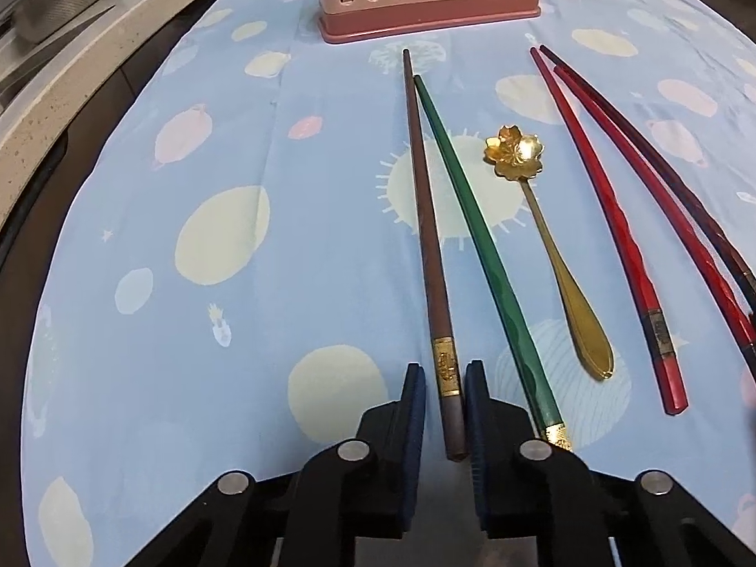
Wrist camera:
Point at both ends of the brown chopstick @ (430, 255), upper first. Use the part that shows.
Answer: (405, 49) and (458, 461)
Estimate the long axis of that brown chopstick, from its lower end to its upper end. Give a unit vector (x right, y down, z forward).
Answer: x=-0.04, y=-0.87, z=0.50
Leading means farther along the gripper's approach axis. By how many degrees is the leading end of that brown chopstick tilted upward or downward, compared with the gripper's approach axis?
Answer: upward by 44 deg
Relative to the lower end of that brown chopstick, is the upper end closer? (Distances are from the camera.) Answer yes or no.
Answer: no
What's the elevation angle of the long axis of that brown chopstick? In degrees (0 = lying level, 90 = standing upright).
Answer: 0 deg
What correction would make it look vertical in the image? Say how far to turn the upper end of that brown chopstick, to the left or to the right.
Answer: turn it to the right by 7 deg
